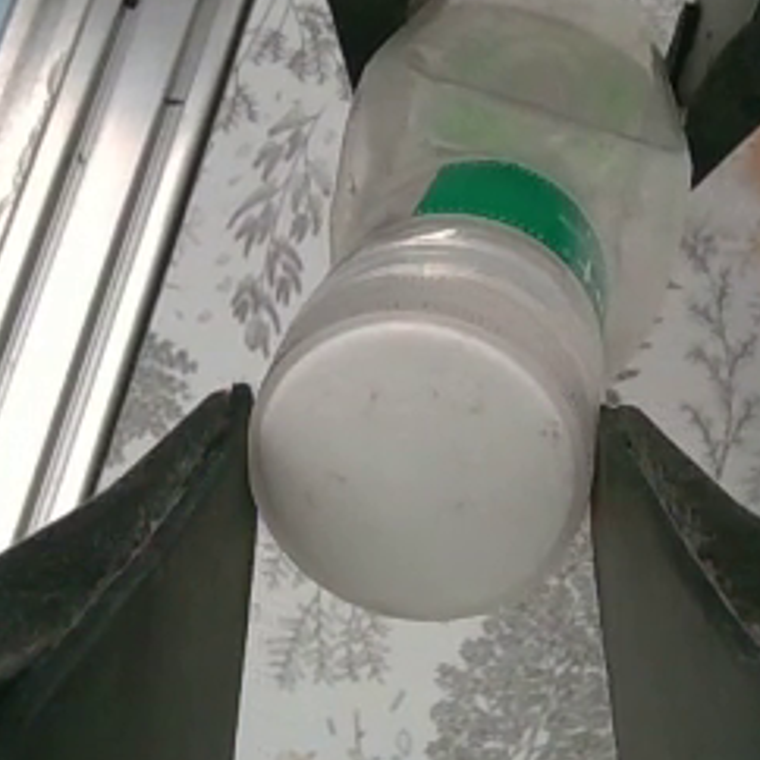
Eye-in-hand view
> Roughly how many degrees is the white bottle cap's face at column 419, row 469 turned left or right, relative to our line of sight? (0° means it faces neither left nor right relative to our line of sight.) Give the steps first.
Normal (right, down, forward): (-0.13, 0.41, -0.90)
Result: 6 degrees left.
